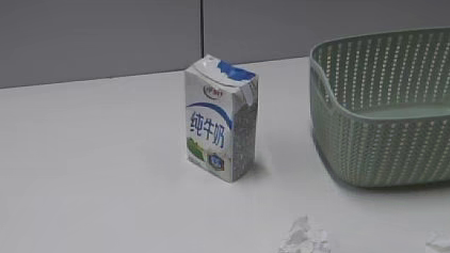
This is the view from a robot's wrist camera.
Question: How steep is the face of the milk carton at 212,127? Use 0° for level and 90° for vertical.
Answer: 87 degrees

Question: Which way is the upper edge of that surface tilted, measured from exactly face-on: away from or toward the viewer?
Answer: toward the viewer

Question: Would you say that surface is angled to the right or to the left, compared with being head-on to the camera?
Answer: to the left

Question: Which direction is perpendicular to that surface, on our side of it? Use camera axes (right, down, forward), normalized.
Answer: [-0.63, 0.46, -0.62]

